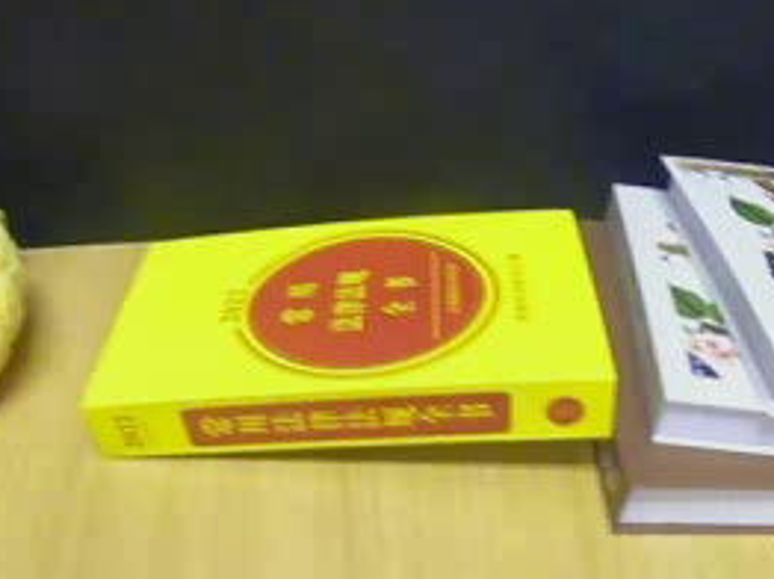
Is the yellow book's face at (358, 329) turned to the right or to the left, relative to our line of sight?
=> Left
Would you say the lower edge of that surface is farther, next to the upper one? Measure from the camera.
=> No
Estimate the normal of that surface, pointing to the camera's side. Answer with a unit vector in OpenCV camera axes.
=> x=-0.13, y=-0.81, z=-0.57
